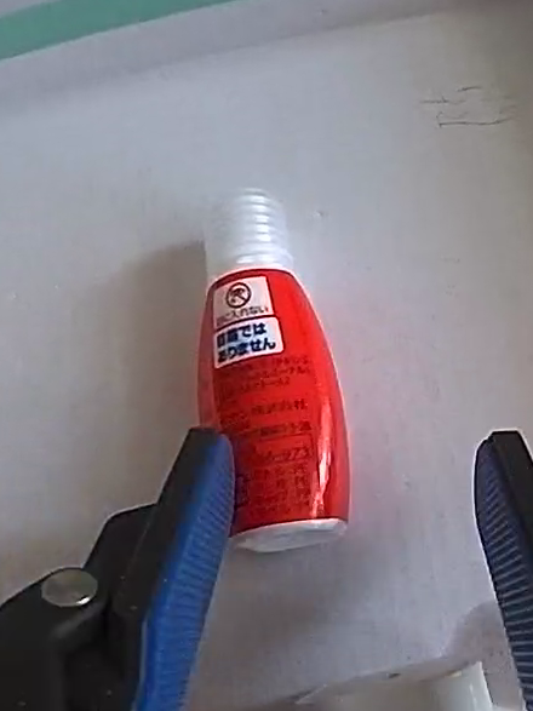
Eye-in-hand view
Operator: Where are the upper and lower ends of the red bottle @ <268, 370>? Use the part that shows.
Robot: <235, 193> and <305, 546>
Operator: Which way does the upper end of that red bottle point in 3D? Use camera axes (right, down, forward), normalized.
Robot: x=-0.17, y=-0.90, z=0.41
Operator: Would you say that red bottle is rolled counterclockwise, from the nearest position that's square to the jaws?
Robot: yes
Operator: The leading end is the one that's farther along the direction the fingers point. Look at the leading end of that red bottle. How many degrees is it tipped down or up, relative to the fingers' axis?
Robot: 44° up
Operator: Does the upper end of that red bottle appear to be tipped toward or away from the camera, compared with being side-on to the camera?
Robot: away
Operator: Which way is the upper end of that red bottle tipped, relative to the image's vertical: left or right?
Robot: left
